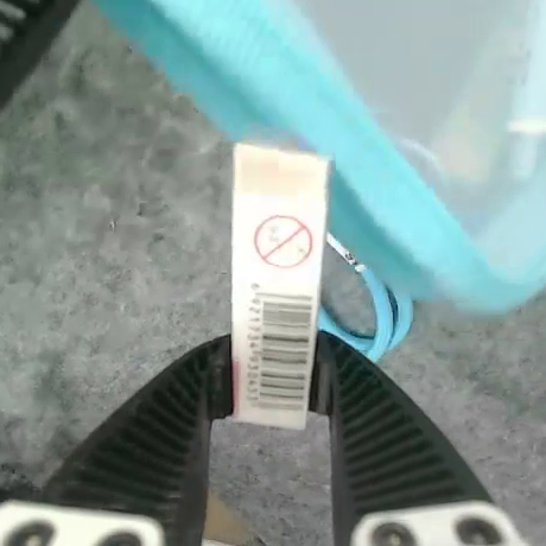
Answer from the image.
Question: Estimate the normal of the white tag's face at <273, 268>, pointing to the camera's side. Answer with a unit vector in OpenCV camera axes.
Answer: (-0.01, 0.52, -0.86)

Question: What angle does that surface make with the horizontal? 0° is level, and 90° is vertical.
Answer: 8 deg

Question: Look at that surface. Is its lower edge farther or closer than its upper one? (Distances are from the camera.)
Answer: farther

